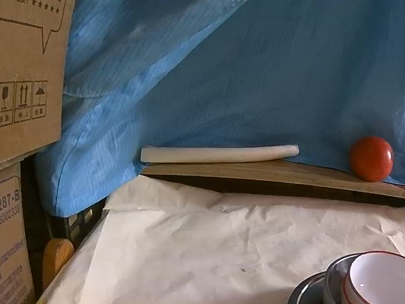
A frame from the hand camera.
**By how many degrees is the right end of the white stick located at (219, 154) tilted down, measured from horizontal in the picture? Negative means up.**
-1

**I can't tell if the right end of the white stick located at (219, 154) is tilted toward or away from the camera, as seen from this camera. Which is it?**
away

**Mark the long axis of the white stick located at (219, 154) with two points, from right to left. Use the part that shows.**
(298, 155) and (140, 158)

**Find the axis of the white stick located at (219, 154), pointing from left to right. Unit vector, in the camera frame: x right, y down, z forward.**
[0.99, -0.01, 0.16]

